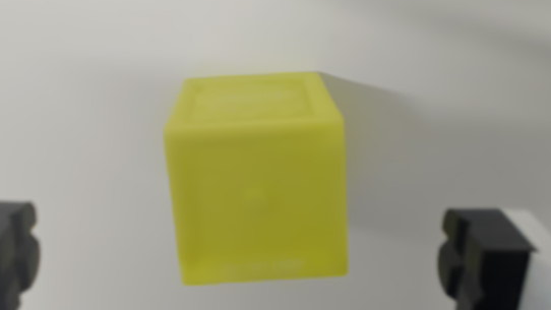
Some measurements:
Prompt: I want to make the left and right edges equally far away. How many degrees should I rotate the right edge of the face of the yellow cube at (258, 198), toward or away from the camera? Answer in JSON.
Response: {"turn": "toward", "degrees": 3}

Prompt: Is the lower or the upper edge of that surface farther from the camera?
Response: Lower.

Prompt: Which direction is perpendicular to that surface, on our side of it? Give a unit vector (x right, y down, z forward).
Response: (0.08, 0.37, -0.92)

